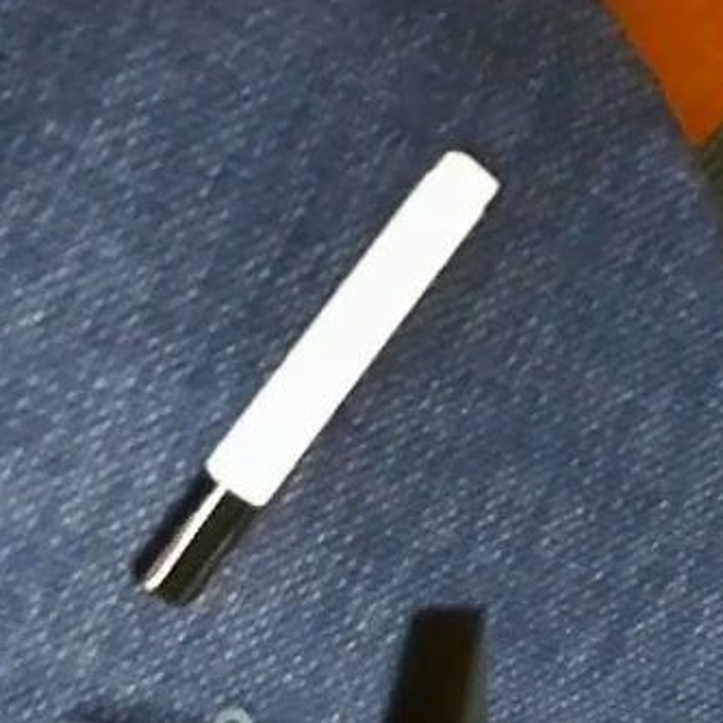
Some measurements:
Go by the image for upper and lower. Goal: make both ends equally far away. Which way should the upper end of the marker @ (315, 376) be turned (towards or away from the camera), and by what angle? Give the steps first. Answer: Ends: upper (475, 160); lower (153, 596)
Axis, lower to upper (right, down, forward): [0.59, -0.81, -0.01]
Result: turn it 2° away from the camera
